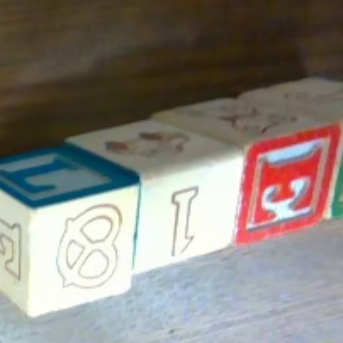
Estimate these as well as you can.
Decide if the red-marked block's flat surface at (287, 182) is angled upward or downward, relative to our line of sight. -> Down.
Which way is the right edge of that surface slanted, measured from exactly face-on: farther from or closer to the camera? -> Farther.
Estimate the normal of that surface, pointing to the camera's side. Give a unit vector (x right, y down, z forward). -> (0.70, 0.32, -0.64)
